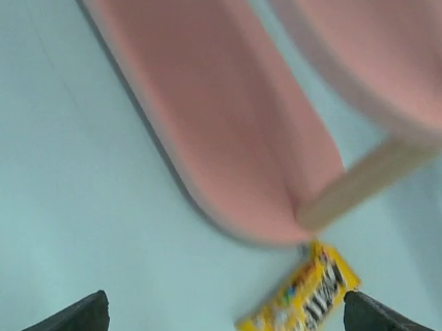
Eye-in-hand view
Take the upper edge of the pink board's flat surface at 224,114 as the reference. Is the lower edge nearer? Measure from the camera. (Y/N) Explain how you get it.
Normal (right, down, forward): x=0.39, y=-0.51, z=-0.77
Result: Y

